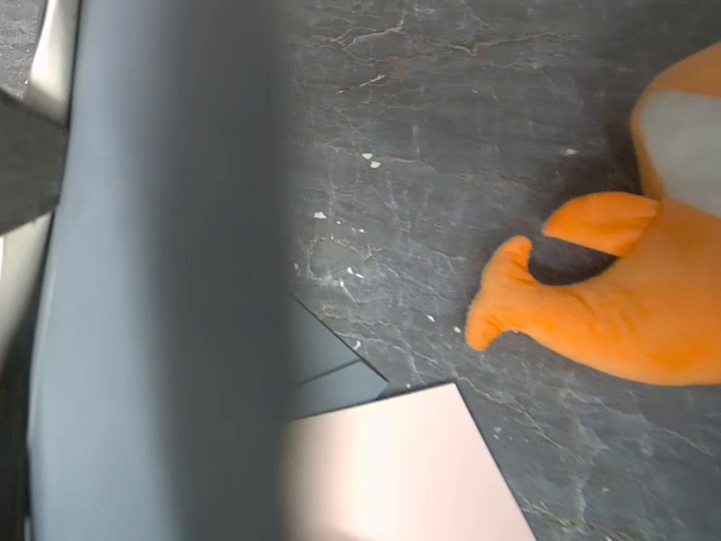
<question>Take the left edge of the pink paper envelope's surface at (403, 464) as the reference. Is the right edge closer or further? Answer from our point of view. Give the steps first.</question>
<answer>Normal (right, down, forward): (0.29, -0.11, -0.95)
Result: Further</answer>
